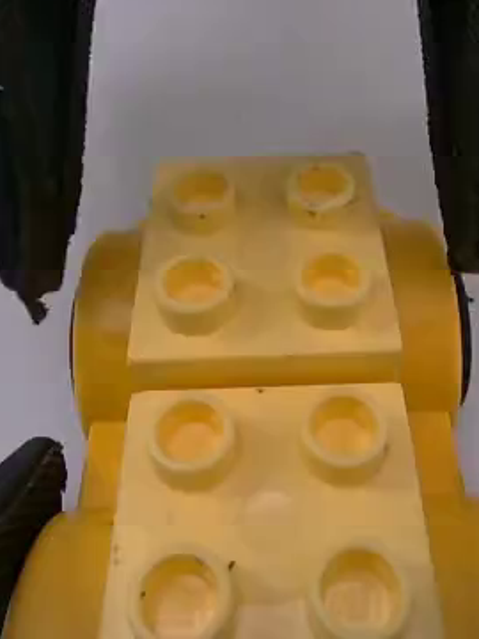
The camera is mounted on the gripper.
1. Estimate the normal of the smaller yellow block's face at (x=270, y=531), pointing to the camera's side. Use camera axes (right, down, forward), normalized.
(-0.09, -0.66, -0.75)
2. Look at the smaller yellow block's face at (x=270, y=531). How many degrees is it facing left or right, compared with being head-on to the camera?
3° left.
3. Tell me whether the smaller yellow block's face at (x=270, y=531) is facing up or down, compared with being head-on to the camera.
Up.
